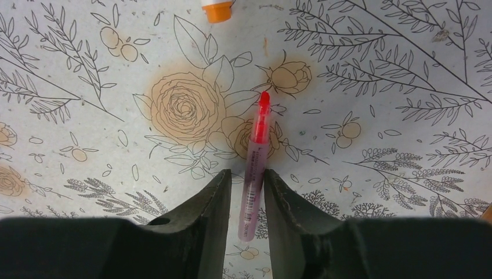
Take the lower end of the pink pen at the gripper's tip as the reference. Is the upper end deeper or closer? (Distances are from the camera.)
closer
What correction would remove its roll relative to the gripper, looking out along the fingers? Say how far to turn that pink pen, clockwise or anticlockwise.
turn it 7° anticlockwise
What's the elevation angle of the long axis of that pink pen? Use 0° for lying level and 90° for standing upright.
2°
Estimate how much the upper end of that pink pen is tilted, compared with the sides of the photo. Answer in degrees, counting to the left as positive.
-8
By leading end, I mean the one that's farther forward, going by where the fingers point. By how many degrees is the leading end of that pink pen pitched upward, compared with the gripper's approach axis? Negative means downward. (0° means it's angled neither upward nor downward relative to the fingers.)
68
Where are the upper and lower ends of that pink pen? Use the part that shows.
column 265, row 92 and column 245, row 241
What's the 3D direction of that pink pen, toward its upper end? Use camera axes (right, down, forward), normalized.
x=0.10, y=-0.88, z=-0.46
